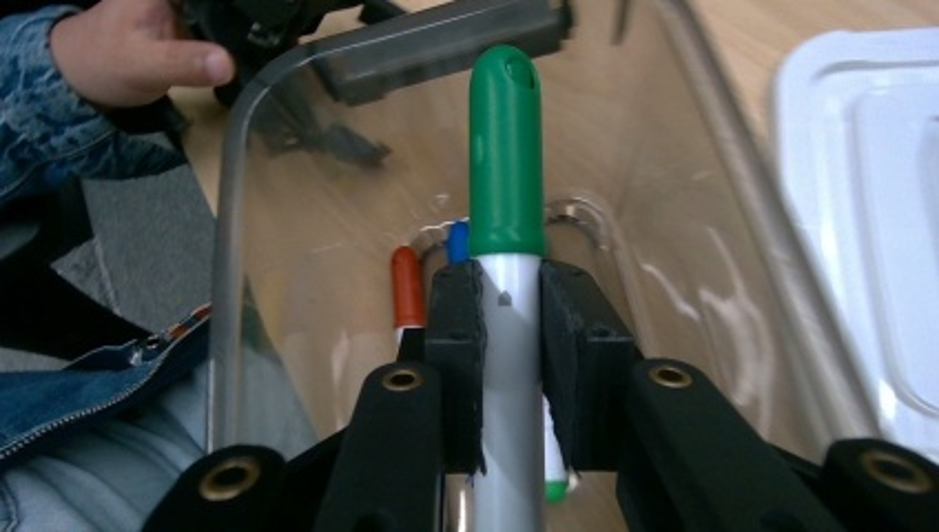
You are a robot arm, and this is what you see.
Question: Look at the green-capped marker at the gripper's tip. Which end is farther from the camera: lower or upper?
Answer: The upper end

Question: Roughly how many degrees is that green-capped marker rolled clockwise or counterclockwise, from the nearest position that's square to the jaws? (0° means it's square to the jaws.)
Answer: Counterclockwise by 1°

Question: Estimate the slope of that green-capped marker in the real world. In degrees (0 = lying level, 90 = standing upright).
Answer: 10°

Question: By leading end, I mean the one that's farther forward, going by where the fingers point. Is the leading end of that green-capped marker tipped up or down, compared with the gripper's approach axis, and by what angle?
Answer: Up by 63°

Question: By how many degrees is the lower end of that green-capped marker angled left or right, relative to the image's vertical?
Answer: Right by 1°

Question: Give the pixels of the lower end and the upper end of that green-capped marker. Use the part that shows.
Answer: (507, 256) and (502, 45)

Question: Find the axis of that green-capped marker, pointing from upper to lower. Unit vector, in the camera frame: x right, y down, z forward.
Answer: (0.01, 0.99, -0.16)

